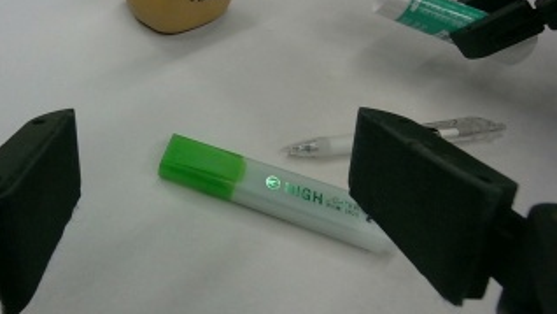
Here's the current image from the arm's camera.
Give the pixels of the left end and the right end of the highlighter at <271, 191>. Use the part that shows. <163, 152> and <396, 236>
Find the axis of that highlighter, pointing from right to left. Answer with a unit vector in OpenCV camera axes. (-0.94, -0.32, -0.11)
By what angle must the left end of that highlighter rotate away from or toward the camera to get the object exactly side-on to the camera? turn it away from the camera by 8°
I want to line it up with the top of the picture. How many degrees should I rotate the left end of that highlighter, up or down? turn it down by 20°
